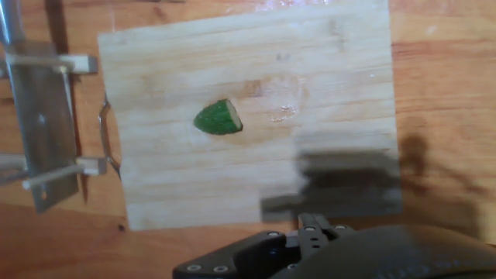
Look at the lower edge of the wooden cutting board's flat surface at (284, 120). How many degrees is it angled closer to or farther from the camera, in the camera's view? 5° farther from the camera.
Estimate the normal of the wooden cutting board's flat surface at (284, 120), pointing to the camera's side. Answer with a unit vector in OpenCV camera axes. x=-0.14, y=0.13, z=-0.98
